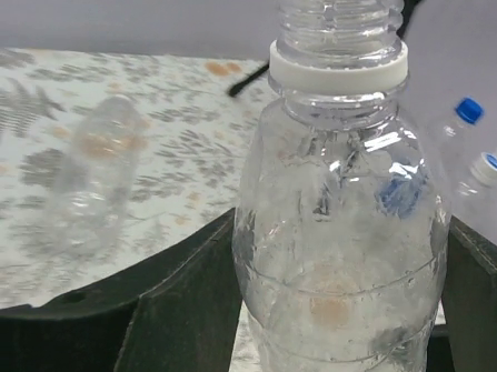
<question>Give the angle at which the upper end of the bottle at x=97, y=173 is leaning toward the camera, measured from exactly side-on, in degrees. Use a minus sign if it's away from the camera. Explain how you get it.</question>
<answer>Ends: upper x=122, y=96; lower x=71, y=255
Axis, lower to upper (right, down, forward): x=-0.03, y=-0.69, z=0.72
Result: -47</answer>
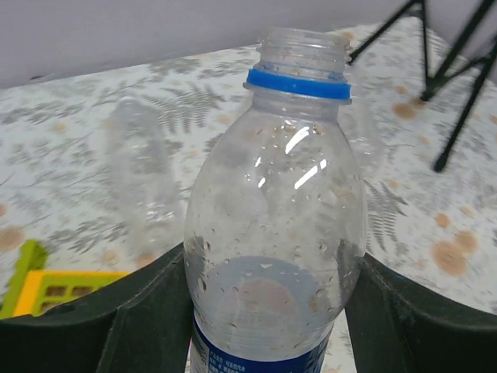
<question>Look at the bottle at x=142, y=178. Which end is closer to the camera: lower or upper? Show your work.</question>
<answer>Ends: upper x=126, y=96; lower x=158, y=255
Axis, lower to upper (right, down, forward): x=-0.30, y=-0.79, z=0.54
Result: lower</answer>
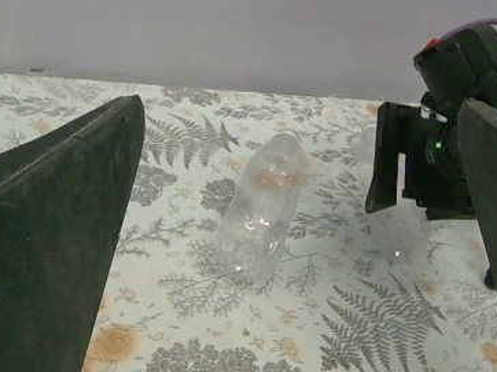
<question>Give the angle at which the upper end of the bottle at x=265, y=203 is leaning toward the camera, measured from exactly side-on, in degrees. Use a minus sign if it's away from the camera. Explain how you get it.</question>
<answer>Ends: upper x=294, y=134; lower x=234, y=276
Axis, lower to upper (right, down, forward): x=0.29, y=-0.59, z=0.75
Result: -49</answer>
